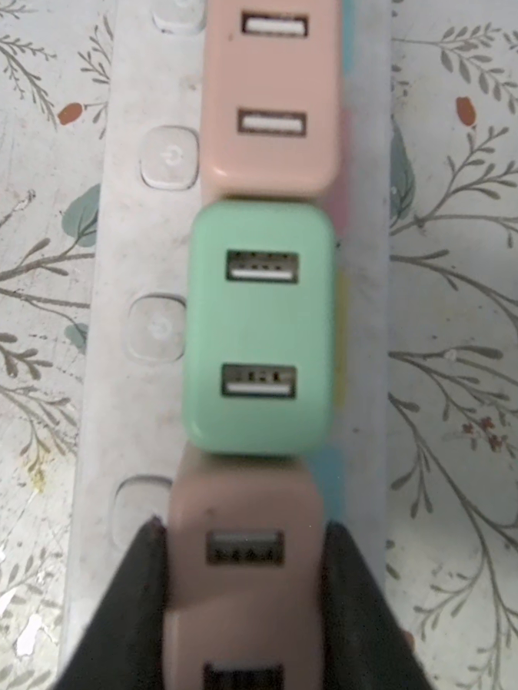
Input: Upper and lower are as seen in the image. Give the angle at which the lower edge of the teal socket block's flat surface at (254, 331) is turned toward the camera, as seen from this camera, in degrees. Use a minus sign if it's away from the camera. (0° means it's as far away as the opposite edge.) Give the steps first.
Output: Normal (right, down, forward): [0.06, 0.00, -1.00]
Result: 1
